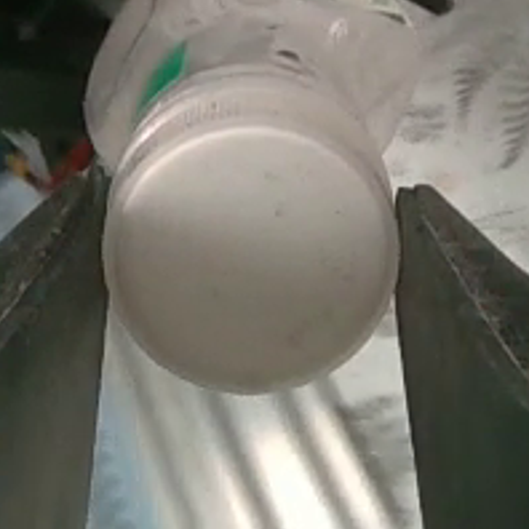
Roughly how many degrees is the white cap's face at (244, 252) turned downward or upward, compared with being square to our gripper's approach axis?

Up by 36 deg

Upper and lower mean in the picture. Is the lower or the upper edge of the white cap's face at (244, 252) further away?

Lower

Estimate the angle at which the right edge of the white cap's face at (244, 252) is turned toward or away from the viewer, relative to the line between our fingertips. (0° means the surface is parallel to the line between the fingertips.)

Away by 2 deg

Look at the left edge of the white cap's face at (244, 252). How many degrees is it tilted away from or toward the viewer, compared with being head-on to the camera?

0 deg

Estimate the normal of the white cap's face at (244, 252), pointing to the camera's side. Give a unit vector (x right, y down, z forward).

[0.02, 0.42, -0.91]

